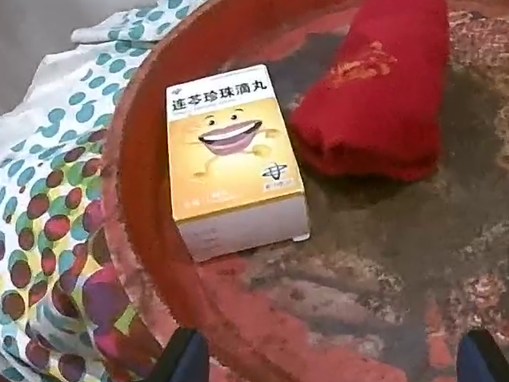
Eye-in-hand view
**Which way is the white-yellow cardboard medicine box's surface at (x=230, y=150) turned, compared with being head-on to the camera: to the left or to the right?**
left

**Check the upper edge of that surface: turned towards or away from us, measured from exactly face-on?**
away

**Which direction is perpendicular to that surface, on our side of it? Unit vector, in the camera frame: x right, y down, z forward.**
(-0.17, -0.63, -0.75)

